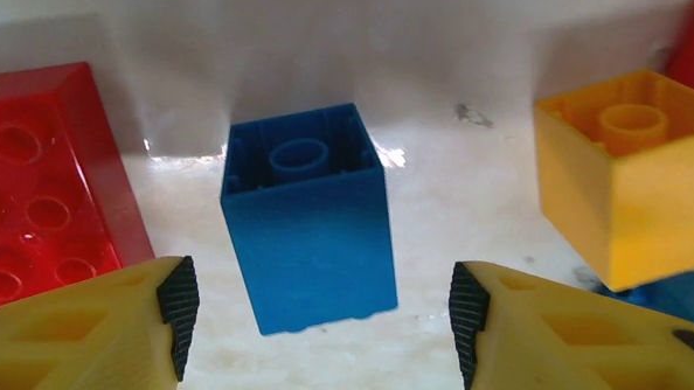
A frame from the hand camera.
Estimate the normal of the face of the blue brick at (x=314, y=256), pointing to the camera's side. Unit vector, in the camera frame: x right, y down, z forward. [0.15, 0.57, -0.81]
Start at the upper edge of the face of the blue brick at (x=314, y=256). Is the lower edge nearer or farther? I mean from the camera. farther
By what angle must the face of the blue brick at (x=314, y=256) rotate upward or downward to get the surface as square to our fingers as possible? turn it downward by 1°
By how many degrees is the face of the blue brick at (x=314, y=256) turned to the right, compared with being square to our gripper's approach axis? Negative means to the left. 6
